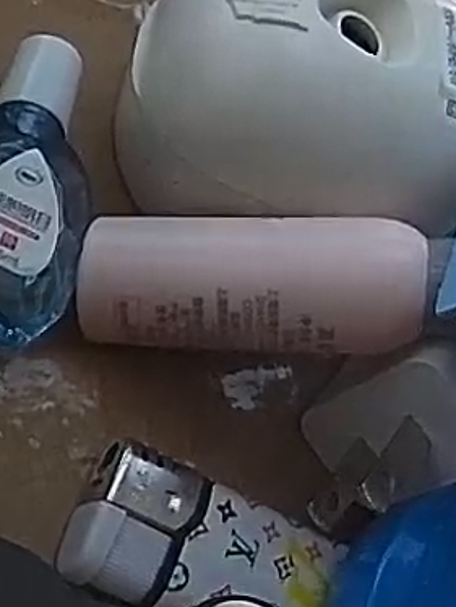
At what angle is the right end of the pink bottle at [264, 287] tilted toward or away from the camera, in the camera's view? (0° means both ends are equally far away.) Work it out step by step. Ends: right [448, 294]; left [78, 276]
Axis, left to right (right, down, forward): x=0.99, y=0.07, z=-0.15
Result: Toward by 7°.
